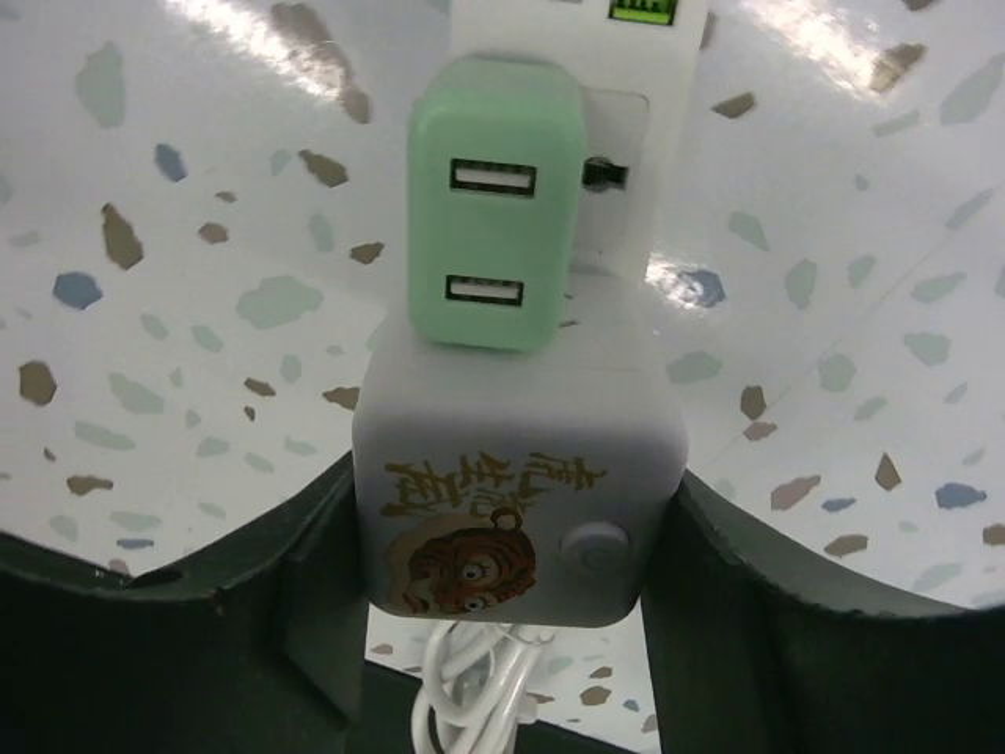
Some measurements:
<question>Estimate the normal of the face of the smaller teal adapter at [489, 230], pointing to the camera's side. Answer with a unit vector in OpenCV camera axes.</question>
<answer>(-0.03, 0.57, -0.82)</answer>
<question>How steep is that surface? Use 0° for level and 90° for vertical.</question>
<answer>2°</answer>
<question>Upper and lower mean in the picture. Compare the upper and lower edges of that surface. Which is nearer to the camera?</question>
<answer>the upper edge</answer>
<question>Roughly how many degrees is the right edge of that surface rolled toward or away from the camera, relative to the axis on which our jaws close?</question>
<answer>toward the camera by 1°</answer>
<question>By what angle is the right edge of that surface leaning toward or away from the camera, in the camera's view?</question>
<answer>toward the camera by 3°</answer>
